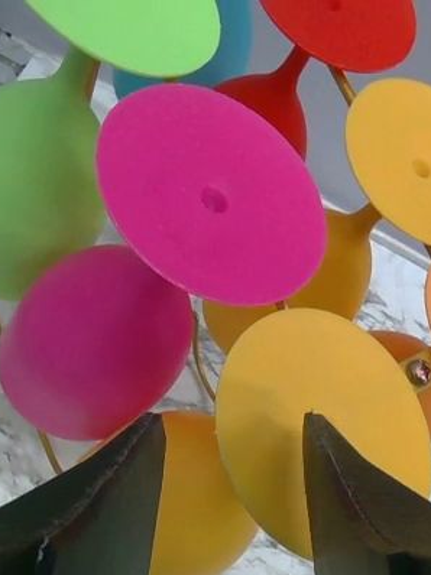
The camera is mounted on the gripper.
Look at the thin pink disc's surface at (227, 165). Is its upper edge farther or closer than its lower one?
Farther
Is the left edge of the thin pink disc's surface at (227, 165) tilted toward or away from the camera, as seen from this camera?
Toward the camera
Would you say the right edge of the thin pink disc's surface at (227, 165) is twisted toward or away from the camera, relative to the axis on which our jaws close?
Away from the camera
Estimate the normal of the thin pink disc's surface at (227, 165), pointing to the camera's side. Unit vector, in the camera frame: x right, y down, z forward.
x=0.37, y=-0.41, z=-0.83
